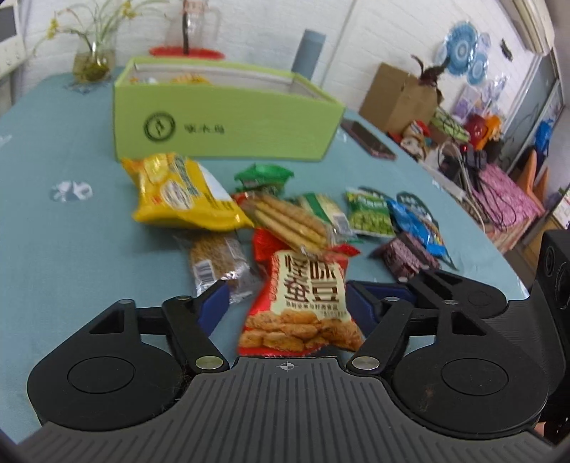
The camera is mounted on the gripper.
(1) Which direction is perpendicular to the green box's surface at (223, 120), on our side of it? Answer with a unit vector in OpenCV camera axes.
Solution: x=0.38, y=0.72, z=-0.57
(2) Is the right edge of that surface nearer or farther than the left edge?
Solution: farther
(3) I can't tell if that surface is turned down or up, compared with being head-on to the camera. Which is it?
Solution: down
